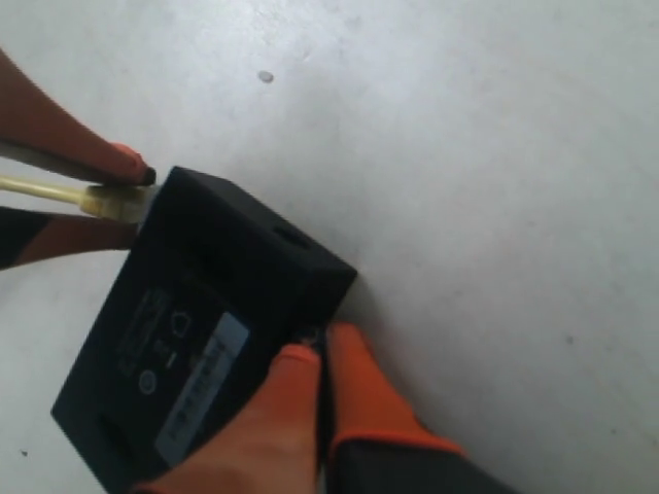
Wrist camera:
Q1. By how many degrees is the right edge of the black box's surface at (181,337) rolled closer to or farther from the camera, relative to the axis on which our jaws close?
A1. closer by 29°

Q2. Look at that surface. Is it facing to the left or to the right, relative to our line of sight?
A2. left

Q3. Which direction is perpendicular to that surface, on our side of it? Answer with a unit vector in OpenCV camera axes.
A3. x=-0.46, y=-0.07, z=-0.89

